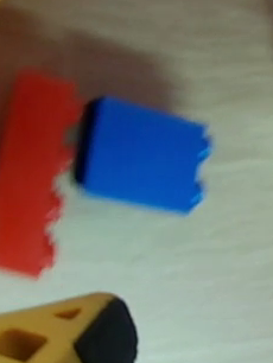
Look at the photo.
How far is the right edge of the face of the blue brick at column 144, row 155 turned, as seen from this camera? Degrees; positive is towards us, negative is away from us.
-16
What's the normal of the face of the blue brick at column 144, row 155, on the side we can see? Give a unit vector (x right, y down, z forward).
x=0.25, y=0.10, z=-0.96
